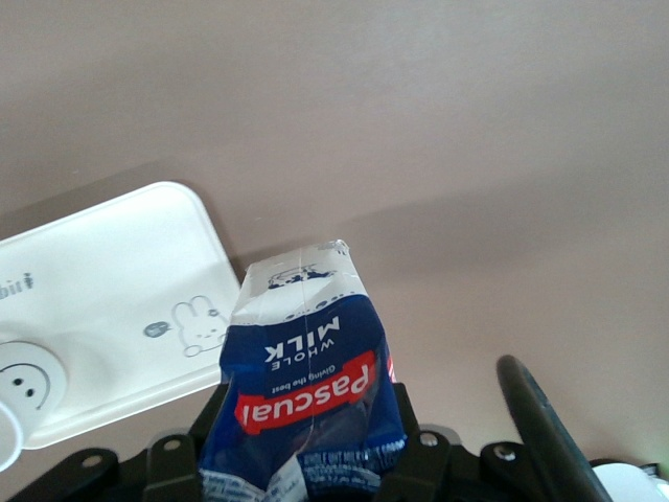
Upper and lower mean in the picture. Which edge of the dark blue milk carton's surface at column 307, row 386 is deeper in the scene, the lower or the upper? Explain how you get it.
Normal (right, down, forward): (-0.22, -0.89, -0.39)
Result: upper
